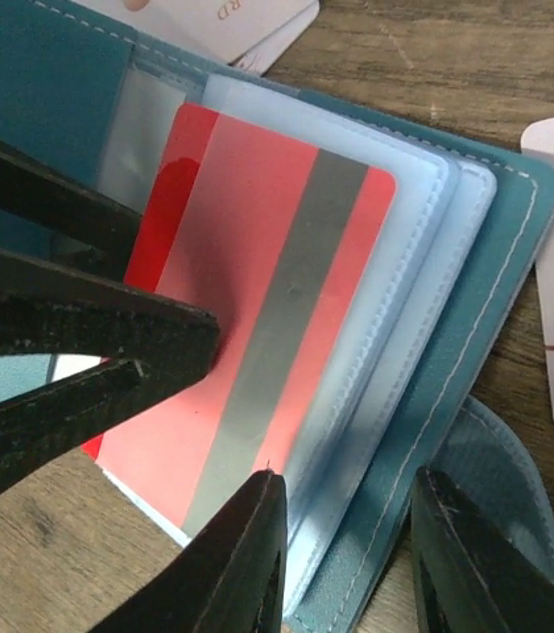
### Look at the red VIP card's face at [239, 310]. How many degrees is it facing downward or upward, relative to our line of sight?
up by 1°

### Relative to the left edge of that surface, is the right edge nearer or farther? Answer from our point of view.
nearer

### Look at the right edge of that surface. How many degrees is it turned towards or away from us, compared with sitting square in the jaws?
towards by 26°

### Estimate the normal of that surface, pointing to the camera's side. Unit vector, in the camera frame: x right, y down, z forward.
[-0.55, 0.00, -0.84]

